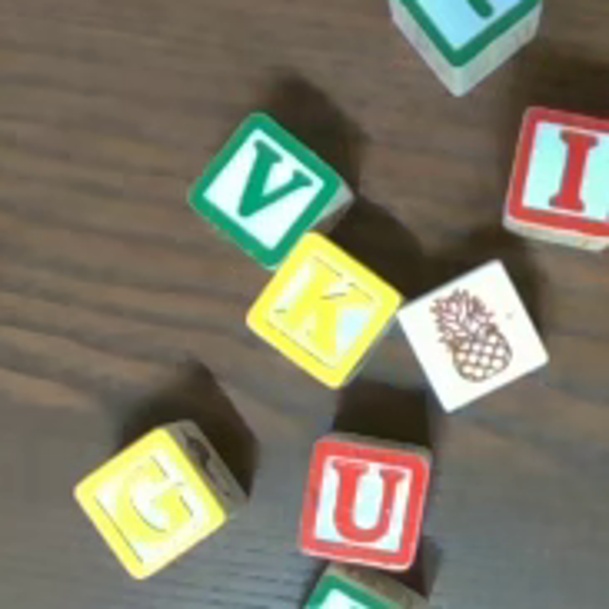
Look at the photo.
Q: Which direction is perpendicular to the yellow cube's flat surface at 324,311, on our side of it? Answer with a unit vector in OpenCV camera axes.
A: [-0.14, -0.03, -0.99]
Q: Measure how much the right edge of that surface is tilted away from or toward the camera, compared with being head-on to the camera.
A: 7° toward
